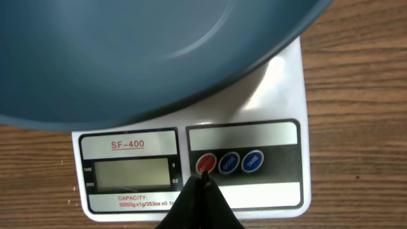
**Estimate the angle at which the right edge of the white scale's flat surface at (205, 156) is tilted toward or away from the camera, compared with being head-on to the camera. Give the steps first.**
Normal (right, down, forward): (-0.10, 0.05, -0.99)
Result: 6 degrees toward

